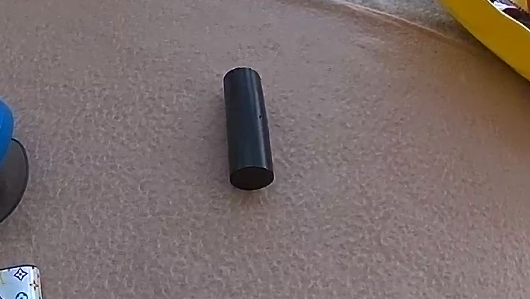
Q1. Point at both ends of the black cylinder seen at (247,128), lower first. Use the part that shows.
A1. (252,189) and (240,67)

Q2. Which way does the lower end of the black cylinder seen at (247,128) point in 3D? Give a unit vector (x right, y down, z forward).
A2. [0.09, 0.83, -0.55]

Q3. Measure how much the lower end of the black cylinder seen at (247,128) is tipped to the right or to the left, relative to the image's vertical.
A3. right by 6°

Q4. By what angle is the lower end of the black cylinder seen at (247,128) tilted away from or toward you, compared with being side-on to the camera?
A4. toward by 38°

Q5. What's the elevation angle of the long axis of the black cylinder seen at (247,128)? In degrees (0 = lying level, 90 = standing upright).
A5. 2°

